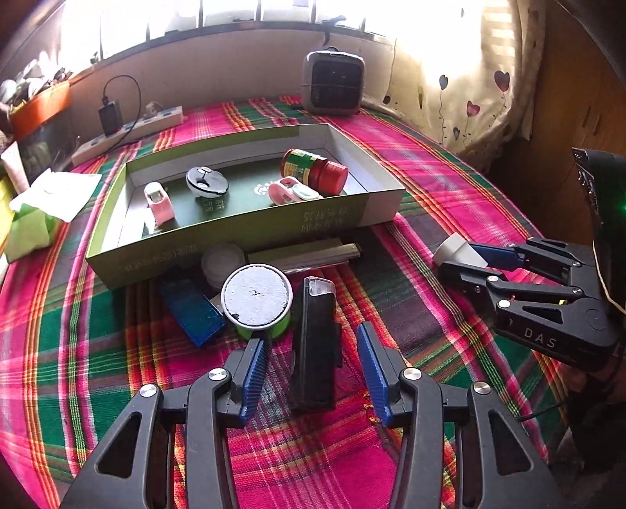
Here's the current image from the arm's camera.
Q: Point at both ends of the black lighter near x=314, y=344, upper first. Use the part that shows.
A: x=316, y=276 and x=313, y=412
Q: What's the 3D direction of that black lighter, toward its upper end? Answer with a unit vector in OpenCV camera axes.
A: x=0.03, y=-0.77, z=0.64
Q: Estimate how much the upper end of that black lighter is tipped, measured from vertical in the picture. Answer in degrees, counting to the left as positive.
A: -1
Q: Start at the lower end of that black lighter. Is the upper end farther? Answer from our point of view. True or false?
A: True
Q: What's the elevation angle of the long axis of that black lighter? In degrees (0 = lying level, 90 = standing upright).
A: 2 degrees
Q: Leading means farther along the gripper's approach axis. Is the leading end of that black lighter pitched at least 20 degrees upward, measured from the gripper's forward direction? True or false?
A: True
